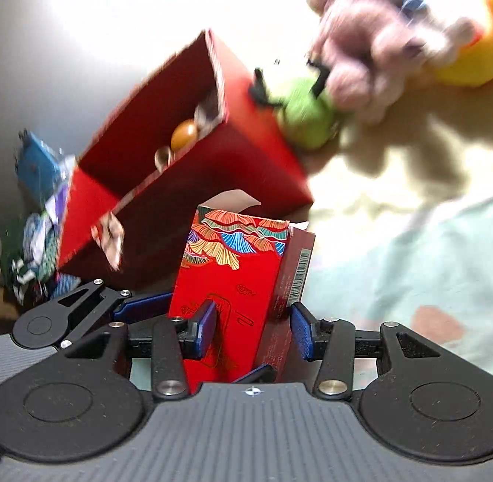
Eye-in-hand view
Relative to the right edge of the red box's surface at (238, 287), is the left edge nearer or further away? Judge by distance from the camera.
Further away
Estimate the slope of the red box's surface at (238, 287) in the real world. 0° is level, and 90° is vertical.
9°
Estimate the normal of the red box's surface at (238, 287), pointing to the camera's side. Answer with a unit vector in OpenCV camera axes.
[-0.52, -0.14, -0.84]
